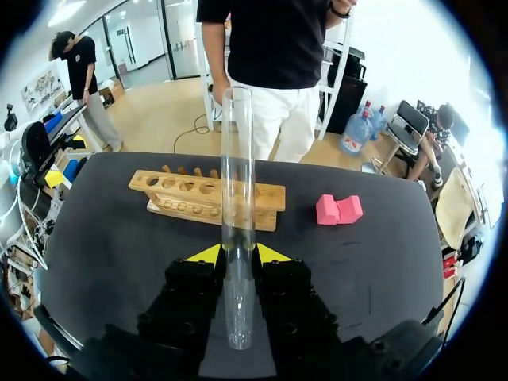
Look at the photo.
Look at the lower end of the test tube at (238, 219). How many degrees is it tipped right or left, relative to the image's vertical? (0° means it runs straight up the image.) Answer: 0°
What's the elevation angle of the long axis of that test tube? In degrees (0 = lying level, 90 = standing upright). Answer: 26°
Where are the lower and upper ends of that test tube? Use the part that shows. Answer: (240, 349) and (238, 86)
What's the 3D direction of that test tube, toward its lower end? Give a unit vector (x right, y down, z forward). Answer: [0.02, 0.99, -0.14]
